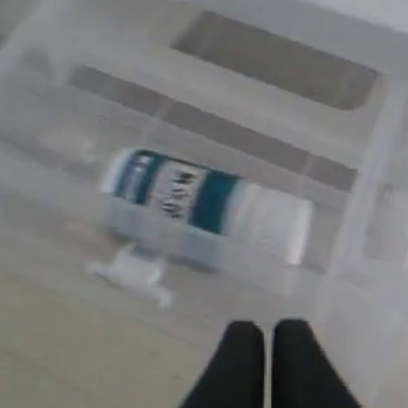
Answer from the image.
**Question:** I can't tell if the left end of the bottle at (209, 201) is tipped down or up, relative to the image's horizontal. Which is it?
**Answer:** up

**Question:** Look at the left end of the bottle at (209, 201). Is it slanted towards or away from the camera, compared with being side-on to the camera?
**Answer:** away

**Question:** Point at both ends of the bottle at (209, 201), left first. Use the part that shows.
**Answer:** (106, 164) and (309, 236)

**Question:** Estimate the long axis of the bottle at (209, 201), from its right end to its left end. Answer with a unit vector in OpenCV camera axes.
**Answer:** x=-0.90, y=-0.32, z=0.28

